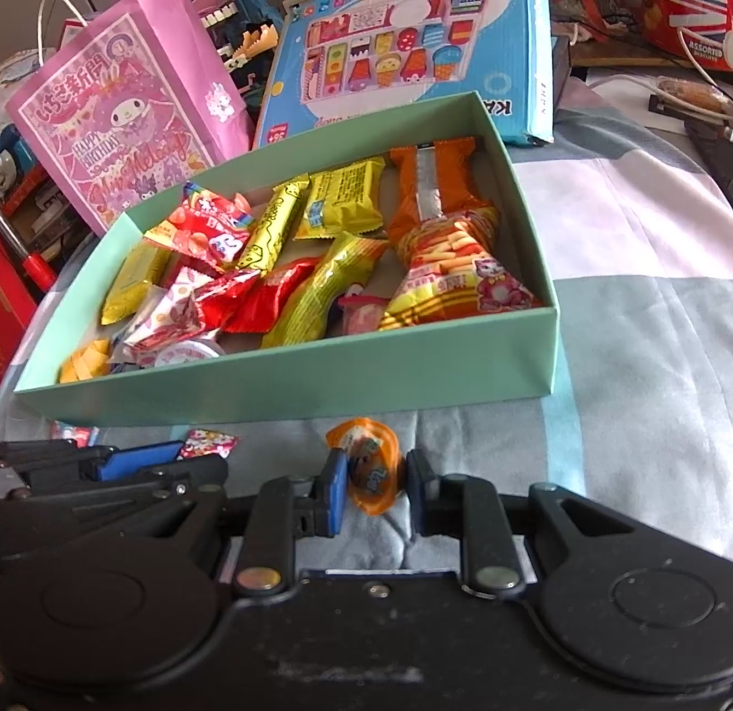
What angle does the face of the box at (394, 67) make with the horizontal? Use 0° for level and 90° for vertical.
41°
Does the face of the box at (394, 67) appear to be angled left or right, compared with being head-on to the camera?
Left
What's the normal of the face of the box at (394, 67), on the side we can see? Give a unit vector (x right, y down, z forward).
(-0.53, 0.08, -0.85)
